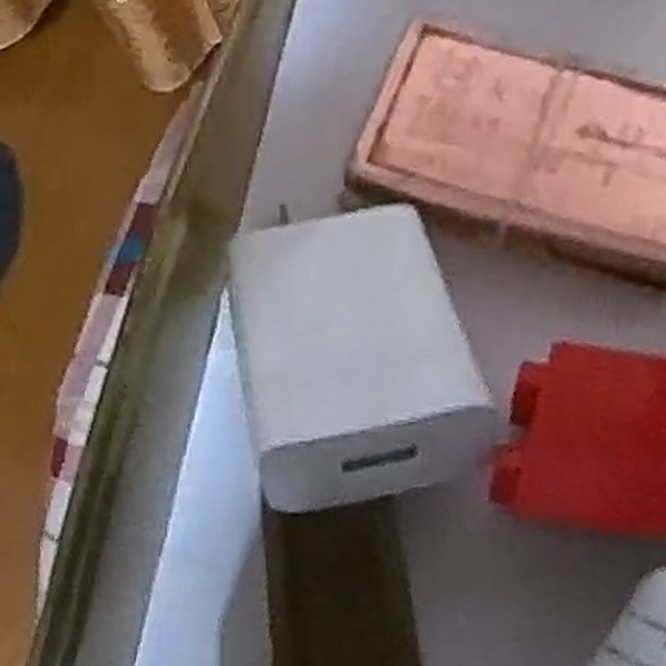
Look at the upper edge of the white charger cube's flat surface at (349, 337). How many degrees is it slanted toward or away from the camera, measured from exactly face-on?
away by 40°

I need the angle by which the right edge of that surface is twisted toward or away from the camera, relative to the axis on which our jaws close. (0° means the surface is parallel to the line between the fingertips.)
toward by 4°

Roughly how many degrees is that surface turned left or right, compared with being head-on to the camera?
left by 7°

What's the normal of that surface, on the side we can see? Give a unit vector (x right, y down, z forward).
(-0.11, -0.64, -0.76)

